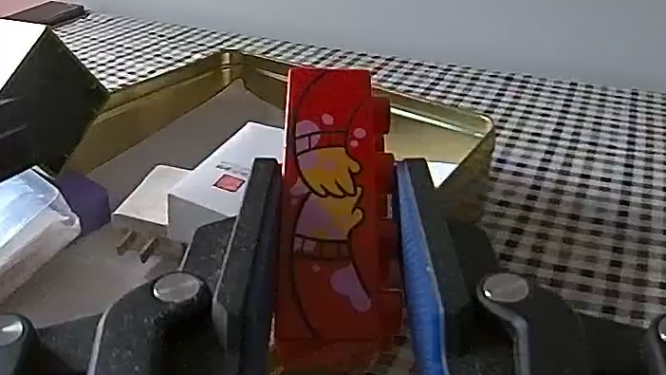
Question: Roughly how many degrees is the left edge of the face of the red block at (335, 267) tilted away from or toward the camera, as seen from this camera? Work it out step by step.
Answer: Normal (right, down, forward): (0.06, -0.16, -0.99)
Result: 3 degrees toward the camera.

